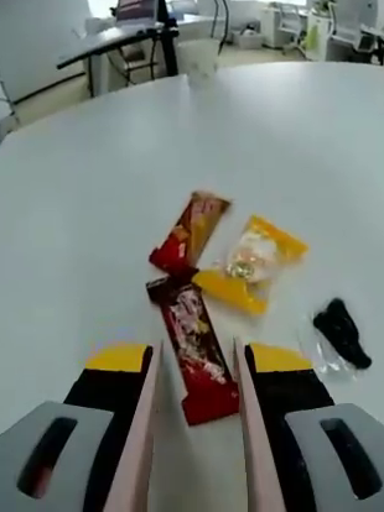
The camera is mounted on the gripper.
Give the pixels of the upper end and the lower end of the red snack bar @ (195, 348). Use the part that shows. (171, 276) and (220, 418)
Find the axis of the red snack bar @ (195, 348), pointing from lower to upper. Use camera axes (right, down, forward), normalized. x=-0.29, y=-0.80, z=0.52
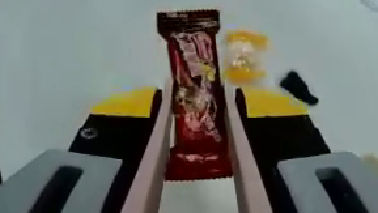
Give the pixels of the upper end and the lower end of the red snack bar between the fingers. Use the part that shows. (188, 10) and (205, 179)
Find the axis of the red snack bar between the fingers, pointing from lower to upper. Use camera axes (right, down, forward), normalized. x=-0.08, y=-0.97, z=0.23
